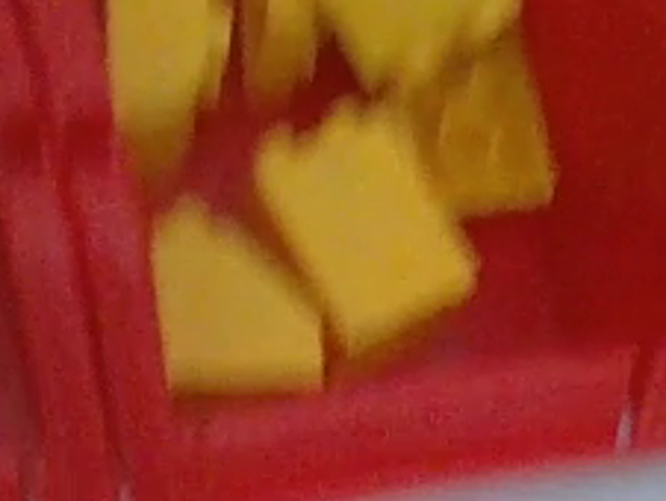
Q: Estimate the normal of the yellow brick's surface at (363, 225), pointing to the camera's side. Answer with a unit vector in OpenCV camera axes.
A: (0.20, -0.39, -0.90)
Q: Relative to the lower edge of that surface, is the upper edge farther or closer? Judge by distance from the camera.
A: Farther
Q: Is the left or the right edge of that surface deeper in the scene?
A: The right edge
